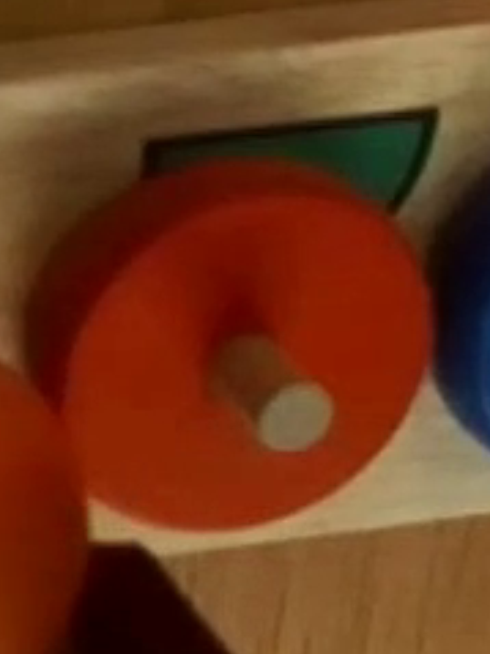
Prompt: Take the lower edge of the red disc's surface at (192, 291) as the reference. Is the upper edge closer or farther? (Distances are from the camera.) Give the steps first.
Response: Normal (right, down, forward): [0.35, 0.42, -0.84]
Result: Closer

